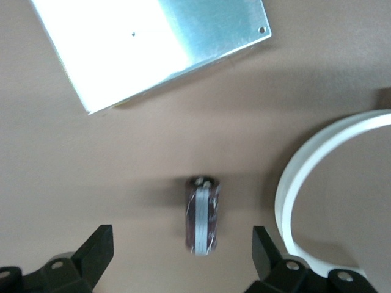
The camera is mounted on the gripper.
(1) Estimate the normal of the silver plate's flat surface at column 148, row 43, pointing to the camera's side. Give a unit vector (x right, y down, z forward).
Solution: [-0.05, 0.28, -0.96]
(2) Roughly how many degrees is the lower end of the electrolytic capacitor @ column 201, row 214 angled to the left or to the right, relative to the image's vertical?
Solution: Left by 2 degrees
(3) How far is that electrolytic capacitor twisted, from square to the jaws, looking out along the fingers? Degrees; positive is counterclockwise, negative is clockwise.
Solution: -2
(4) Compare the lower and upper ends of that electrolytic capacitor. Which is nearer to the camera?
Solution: Upper
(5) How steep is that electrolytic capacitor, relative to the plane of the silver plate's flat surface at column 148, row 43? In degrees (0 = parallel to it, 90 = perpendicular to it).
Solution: 3 degrees
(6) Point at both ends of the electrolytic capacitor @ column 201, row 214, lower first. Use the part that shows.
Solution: column 200, row 255 and column 203, row 176
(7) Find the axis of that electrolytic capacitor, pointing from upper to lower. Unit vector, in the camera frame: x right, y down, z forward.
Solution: [-0.02, 0.97, 0.23]
